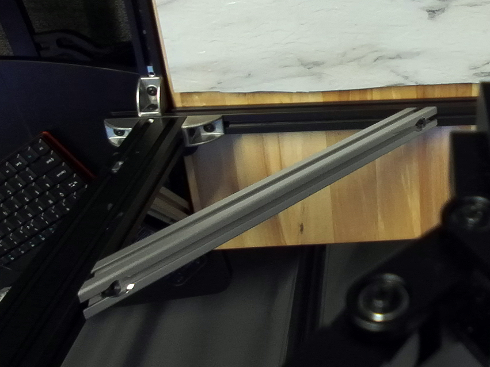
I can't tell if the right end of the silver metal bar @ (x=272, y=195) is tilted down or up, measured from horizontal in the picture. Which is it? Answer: Up.
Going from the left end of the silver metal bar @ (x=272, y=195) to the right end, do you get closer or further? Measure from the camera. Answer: Further.
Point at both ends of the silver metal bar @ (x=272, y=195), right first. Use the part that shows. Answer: (x=436, y=109) and (x=76, y=298)
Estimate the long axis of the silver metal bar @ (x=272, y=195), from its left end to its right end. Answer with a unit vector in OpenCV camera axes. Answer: (0.84, -0.41, 0.36)
